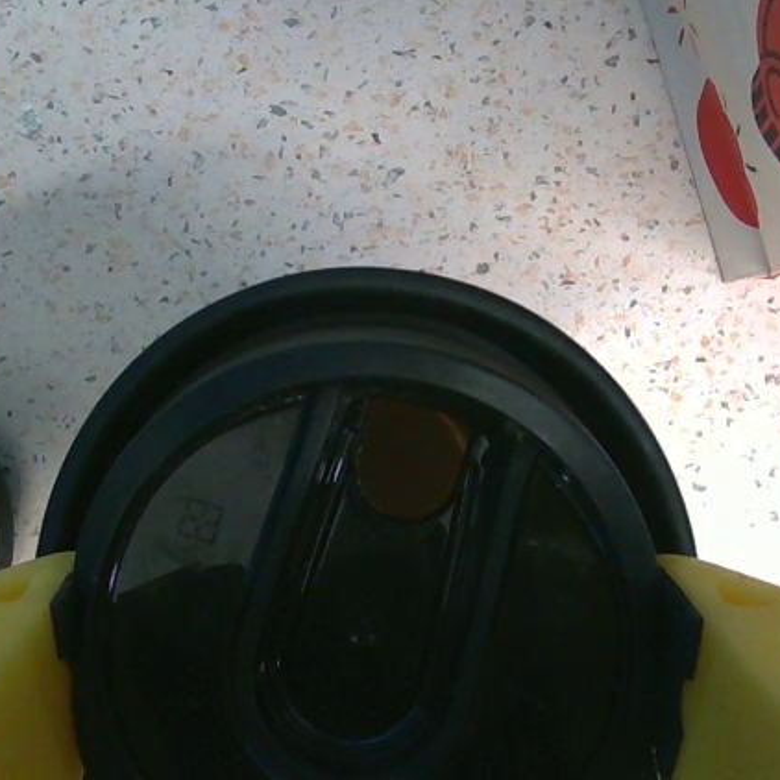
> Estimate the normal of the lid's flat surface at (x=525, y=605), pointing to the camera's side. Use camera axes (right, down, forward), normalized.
(0.06, 0.03, -1.00)
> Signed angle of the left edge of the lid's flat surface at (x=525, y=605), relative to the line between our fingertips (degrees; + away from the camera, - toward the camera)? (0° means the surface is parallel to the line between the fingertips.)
-3
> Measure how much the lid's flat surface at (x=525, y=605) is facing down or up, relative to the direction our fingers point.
Up by 29°.
